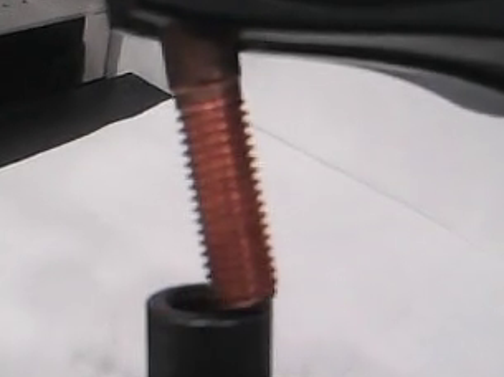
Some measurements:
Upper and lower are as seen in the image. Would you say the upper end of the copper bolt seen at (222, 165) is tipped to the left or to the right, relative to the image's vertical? To the left.
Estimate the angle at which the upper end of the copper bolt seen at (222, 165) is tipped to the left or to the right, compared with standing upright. 29 deg to the left.
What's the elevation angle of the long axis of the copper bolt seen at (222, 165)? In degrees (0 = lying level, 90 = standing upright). 57 deg.
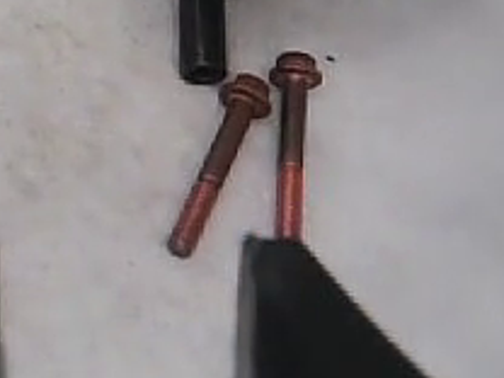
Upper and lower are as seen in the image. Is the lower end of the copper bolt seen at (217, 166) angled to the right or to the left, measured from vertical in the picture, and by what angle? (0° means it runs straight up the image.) 24 deg to the left.
